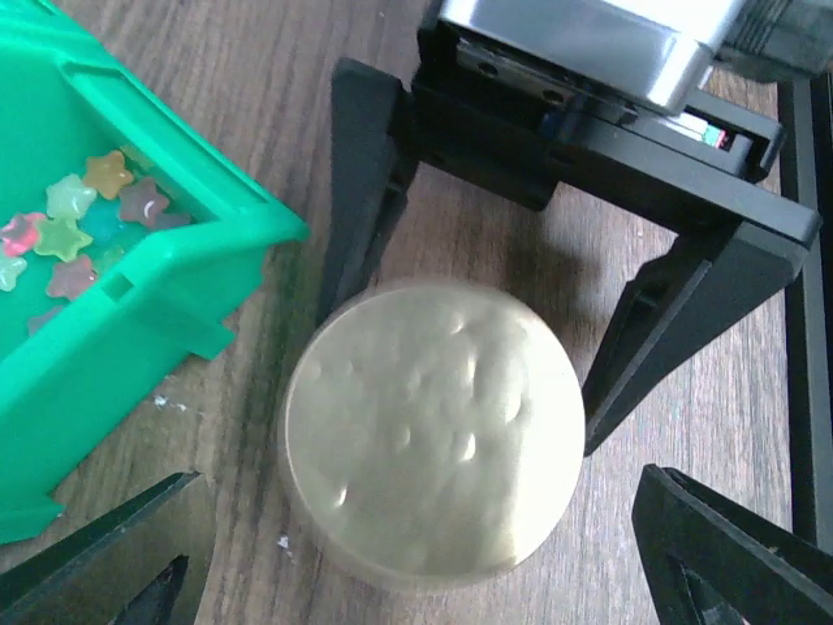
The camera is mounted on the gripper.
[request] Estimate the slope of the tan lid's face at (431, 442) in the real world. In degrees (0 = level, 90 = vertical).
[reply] 1°
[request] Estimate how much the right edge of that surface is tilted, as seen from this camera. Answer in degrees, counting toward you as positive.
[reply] -2
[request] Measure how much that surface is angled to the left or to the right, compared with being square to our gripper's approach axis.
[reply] 2° right
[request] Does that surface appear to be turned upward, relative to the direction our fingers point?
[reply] Yes
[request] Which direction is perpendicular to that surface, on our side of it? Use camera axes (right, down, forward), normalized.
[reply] x=0.00, y=-0.24, z=-0.97
